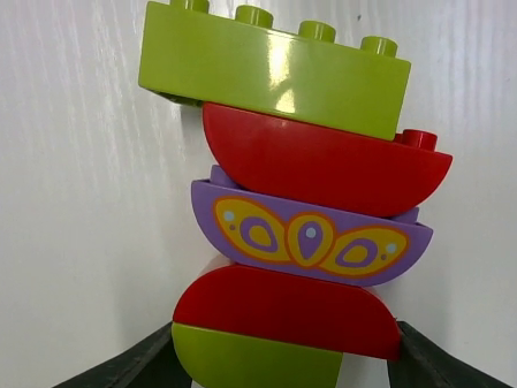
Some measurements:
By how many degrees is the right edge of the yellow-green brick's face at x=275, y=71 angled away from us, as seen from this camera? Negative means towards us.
-2
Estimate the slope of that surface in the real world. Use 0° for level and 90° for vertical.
3°.
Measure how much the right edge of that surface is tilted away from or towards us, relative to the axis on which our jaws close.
Away by 2°.
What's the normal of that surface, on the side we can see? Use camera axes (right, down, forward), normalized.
[-0.07, 0.05, -1.00]
